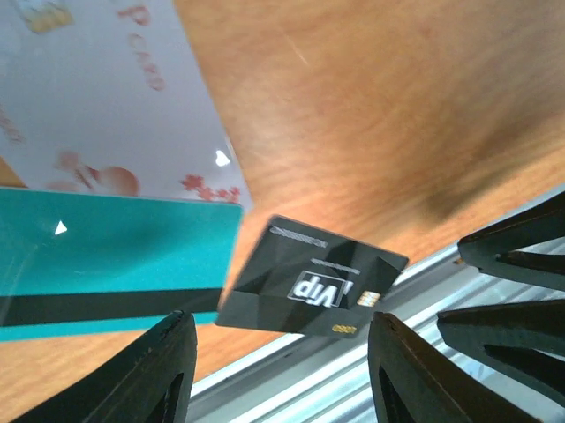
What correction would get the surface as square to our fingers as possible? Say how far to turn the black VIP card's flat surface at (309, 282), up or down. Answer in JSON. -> {"turn": "up", "degrees": 4}
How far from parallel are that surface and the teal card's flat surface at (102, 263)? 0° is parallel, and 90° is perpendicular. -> 0 degrees
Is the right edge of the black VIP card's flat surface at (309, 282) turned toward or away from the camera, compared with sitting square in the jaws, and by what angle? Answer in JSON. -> {"direction": "away", "degrees": 24}
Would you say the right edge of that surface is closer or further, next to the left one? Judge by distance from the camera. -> further
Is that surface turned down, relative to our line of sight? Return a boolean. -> true
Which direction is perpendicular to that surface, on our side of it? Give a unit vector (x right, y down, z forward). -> [0.39, 0.47, -0.79]
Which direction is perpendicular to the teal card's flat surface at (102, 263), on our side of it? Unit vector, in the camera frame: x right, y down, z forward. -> [0.39, 0.47, -0.79]
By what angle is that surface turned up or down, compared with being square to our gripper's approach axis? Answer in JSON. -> {"direction": "down", "degrees": 4}
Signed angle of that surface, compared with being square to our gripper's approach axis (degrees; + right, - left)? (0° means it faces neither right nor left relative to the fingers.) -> 24
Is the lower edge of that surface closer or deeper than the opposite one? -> deeper
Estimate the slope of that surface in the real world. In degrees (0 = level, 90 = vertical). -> 0 degrees
